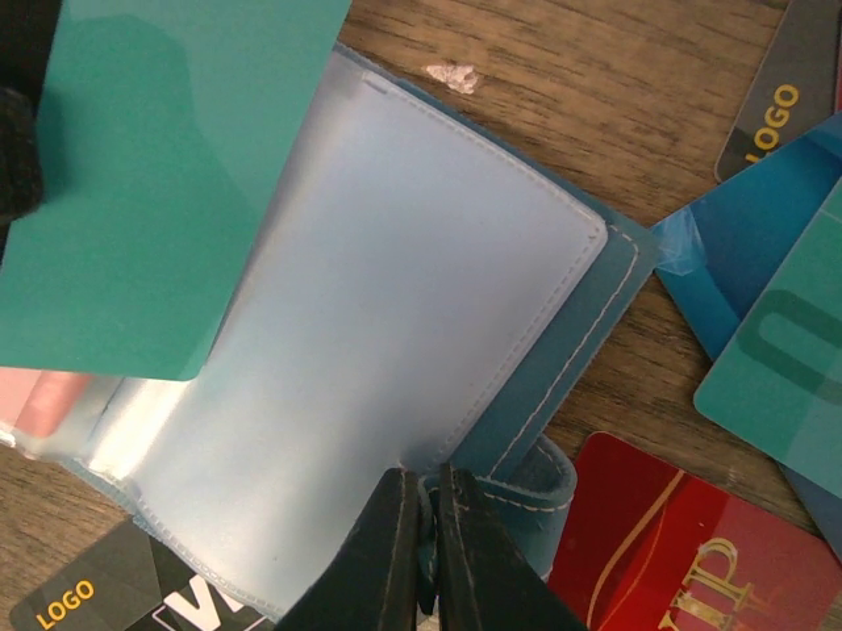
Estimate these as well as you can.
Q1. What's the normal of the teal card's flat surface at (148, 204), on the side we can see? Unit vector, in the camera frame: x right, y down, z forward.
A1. x=0.55, y=0.47, z=-0.69

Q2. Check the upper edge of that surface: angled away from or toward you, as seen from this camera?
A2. Toward.

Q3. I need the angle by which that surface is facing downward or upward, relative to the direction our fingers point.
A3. Down by 9°.

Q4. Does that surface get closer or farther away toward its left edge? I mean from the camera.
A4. Closer.

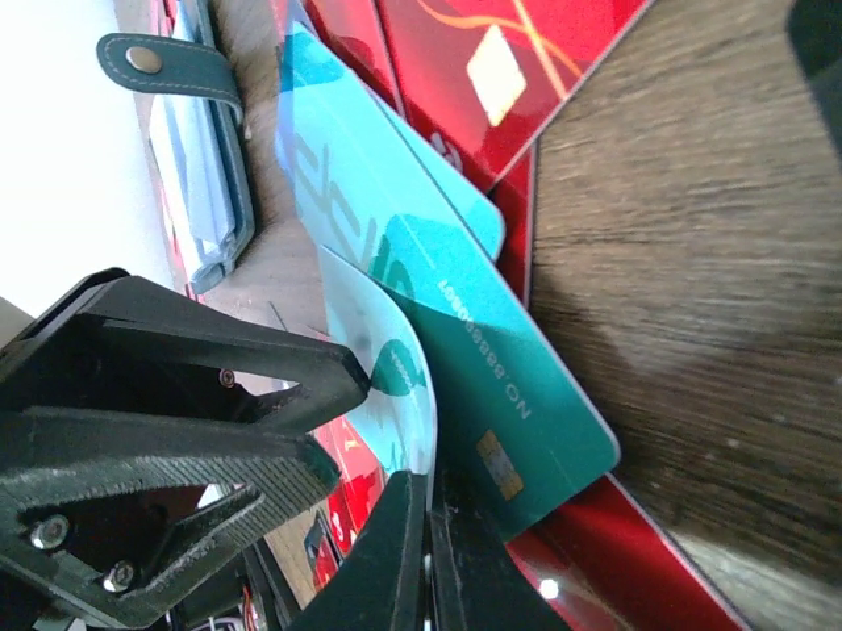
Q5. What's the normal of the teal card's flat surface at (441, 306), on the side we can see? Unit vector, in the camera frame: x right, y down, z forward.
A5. x=-0.85, y=0.20, z=-0.48

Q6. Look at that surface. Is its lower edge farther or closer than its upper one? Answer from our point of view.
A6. Farther.

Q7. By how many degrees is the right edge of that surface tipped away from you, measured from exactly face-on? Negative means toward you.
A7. -58

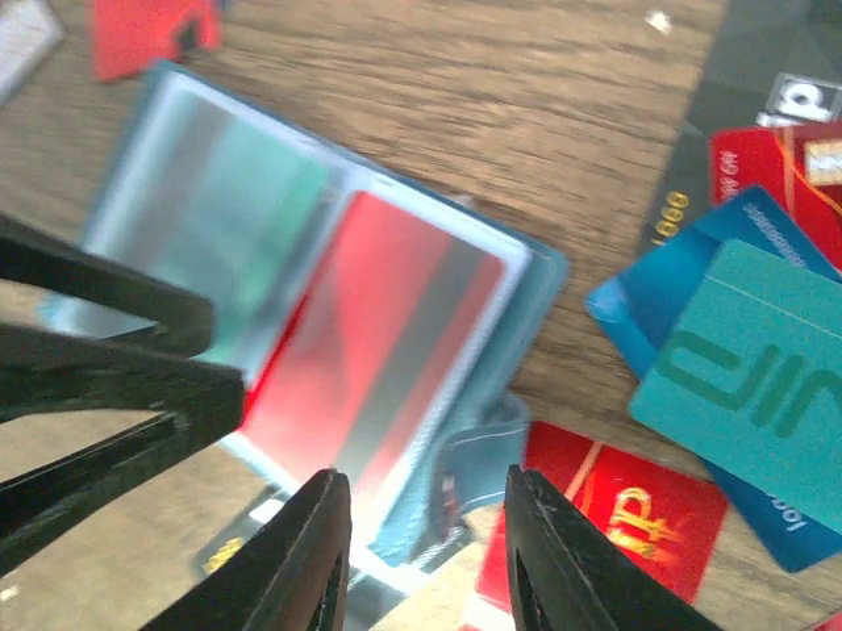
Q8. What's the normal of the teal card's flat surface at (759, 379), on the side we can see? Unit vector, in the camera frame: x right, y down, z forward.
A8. x=-0.28, y=-0.06, z=-0.96

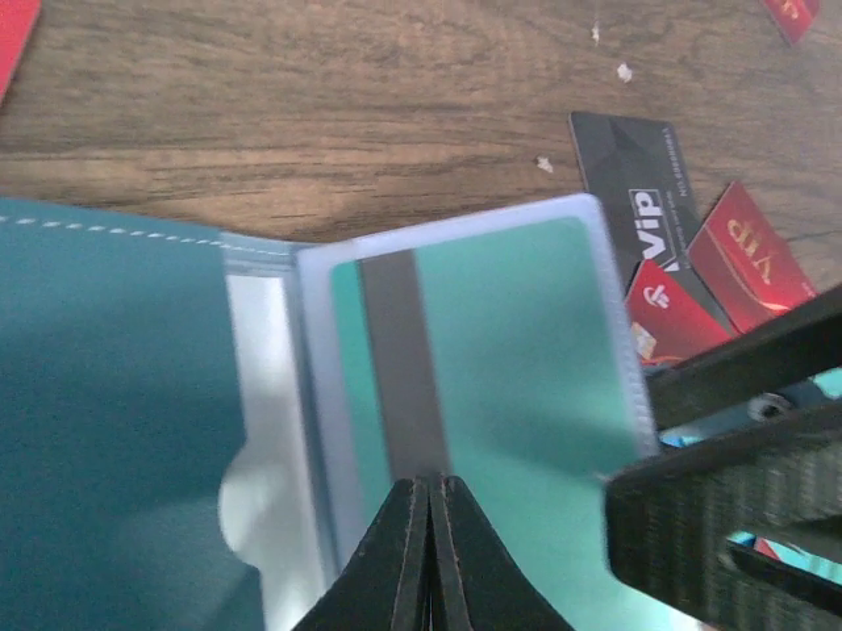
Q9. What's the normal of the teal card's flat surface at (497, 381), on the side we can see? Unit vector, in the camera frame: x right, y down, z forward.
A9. x=-0.08, y=-0.19, z=-0.98

